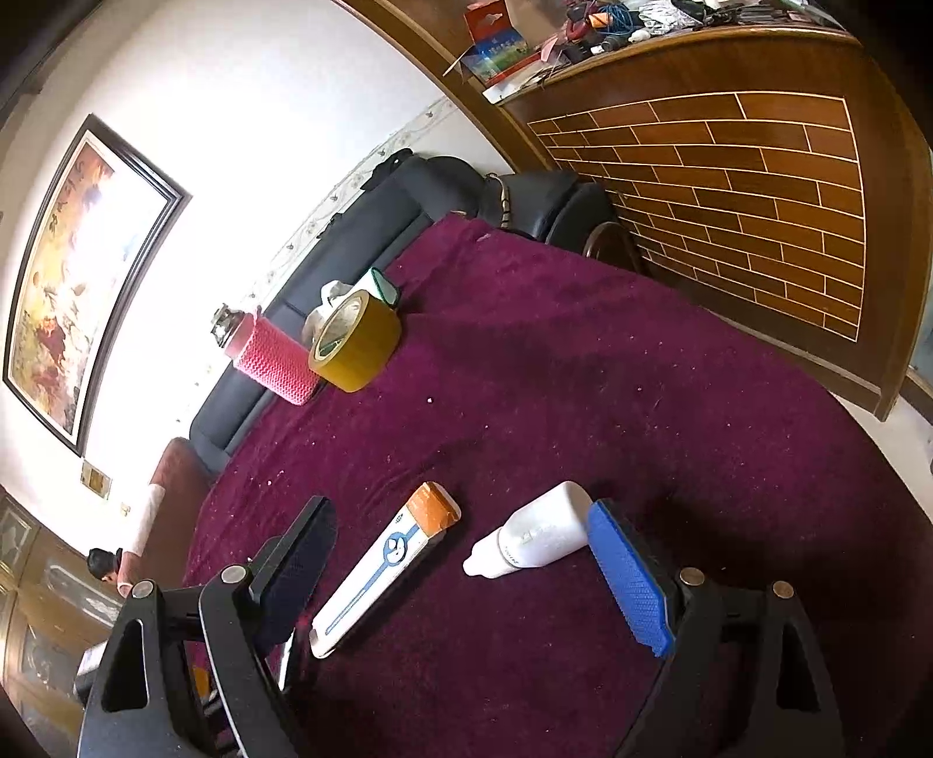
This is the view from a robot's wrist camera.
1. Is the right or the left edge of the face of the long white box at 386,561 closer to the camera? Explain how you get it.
Normal (right, down, forward): (-0.55, -0.45, -0.71)
Result: Right
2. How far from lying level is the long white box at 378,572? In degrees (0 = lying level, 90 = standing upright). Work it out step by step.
Ends: lower 308,652; upper 447,489
Axis, upper to lower (right, down, forward): (-0.61, 0.79, -0.05)
Up: (-0.64, -0.52, -0.56)
Result: 0 degrees
